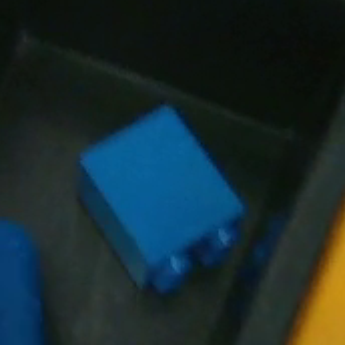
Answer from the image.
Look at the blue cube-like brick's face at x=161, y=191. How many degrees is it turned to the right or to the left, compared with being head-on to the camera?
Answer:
to the right by 3°
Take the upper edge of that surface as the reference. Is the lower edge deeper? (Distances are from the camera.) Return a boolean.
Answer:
false
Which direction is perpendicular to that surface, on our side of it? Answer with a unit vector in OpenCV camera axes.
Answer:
x=0.06, y=-0.37, z=-0.93
